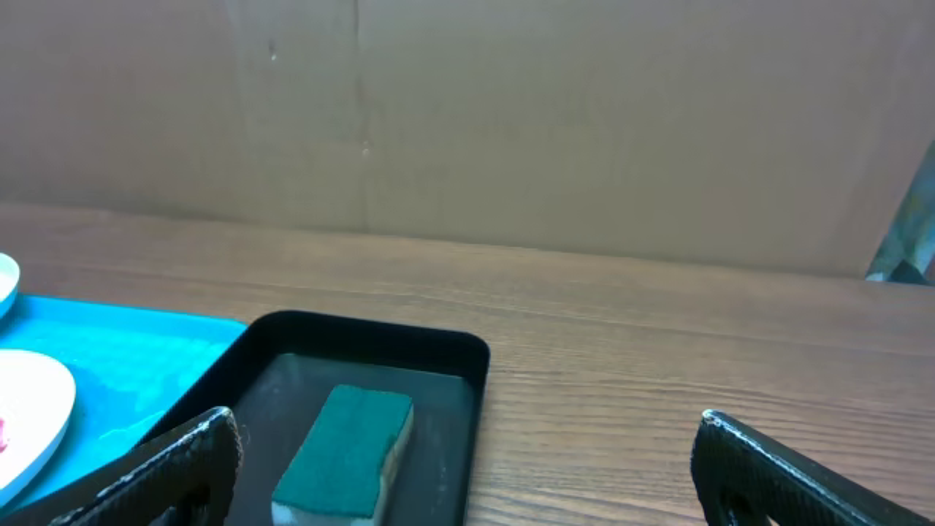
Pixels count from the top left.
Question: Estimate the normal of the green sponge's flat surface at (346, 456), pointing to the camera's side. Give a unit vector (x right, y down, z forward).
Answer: [0.05, -0.90, -0.44]

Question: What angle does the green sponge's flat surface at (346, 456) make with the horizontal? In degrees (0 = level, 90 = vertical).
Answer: 1°

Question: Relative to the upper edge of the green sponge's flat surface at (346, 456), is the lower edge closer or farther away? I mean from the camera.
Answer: closer

